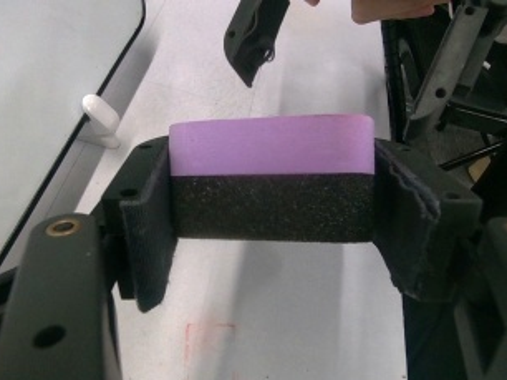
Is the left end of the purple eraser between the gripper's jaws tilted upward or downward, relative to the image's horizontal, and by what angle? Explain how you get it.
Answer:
Ends: left [170, 150]; right [374, 146]
Result: 1° down
